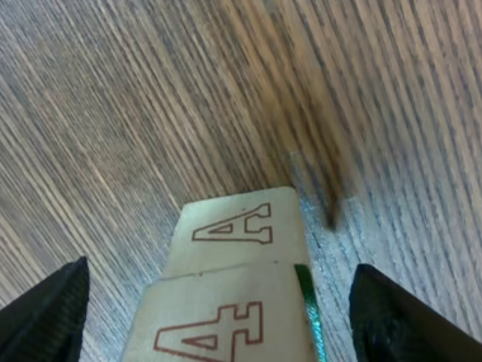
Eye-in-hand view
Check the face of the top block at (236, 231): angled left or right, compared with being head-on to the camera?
left
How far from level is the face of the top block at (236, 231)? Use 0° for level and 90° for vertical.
89°
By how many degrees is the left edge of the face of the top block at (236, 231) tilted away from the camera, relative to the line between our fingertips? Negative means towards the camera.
14
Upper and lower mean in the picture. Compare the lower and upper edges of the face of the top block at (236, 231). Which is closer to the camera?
lower
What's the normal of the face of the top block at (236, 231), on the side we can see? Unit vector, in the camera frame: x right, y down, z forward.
x=-0.22, y=-0.87, z=-0.44
